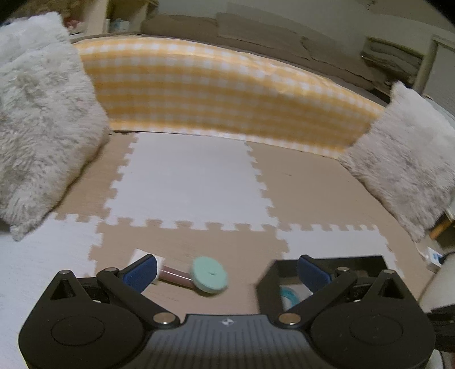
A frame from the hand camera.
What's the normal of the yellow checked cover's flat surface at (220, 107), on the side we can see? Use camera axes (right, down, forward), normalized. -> (0.05, 0.81, -0.58)
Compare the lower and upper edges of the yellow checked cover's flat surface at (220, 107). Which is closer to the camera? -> upper
